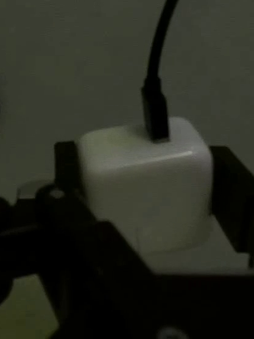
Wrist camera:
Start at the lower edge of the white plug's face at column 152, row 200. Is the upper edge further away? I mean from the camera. no
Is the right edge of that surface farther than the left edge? yes
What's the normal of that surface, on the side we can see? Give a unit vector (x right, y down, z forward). [0.23, 0.49, -0.84]
